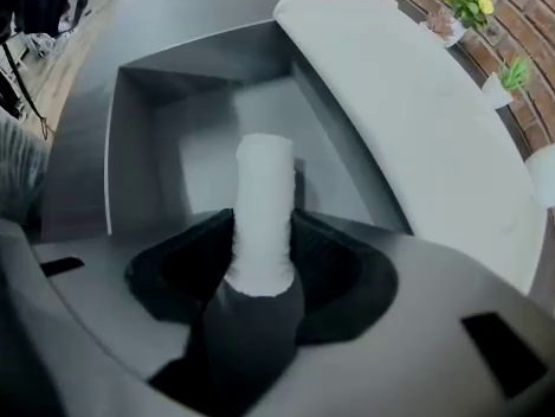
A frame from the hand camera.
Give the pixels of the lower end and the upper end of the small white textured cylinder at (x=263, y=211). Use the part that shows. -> (x=260, y=296) and (x=266, y=135)
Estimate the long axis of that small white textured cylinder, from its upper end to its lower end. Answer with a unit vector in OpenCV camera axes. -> (-0.02, 1.00, 0.04)
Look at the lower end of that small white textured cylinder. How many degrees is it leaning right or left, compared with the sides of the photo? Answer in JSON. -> {"direction": "left", "degrees": 2}
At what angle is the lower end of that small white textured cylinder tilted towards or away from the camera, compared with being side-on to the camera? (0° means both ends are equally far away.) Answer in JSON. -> {"direction": "away", "degrees": 4}
